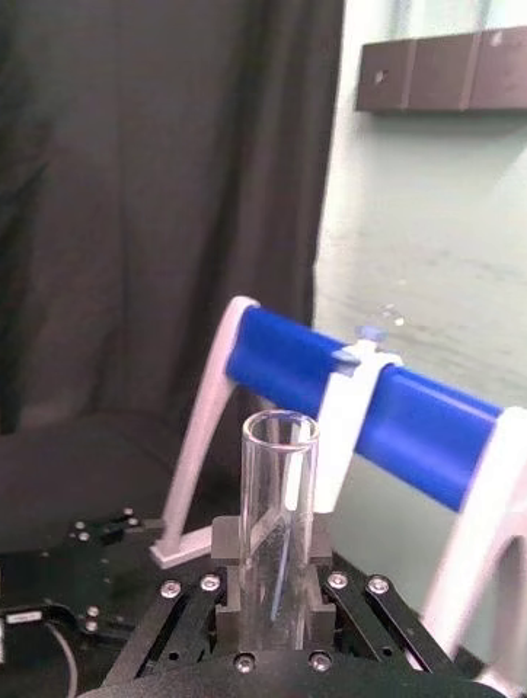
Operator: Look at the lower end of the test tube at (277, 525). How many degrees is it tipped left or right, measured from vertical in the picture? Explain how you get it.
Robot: Ends: lower (270, 653); upper (282, 410)
Result: 3 deg left
